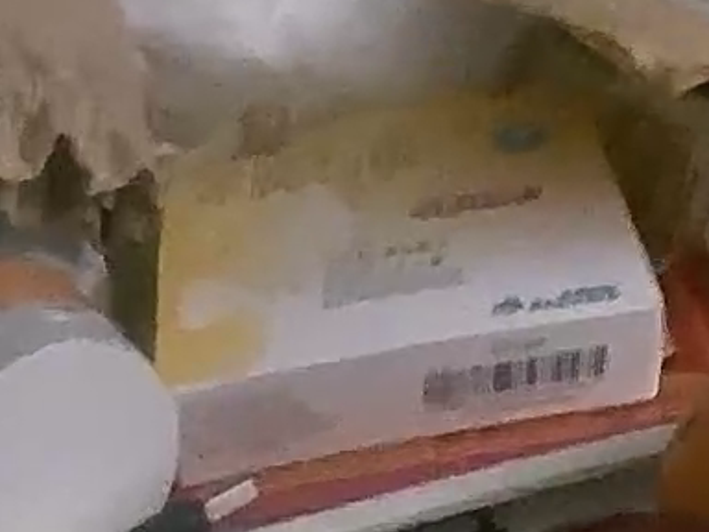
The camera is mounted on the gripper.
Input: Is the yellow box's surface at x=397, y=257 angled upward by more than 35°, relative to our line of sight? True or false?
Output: True.
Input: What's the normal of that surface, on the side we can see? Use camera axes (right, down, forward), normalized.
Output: x=-0.10, y=-0.79, z=-0.60
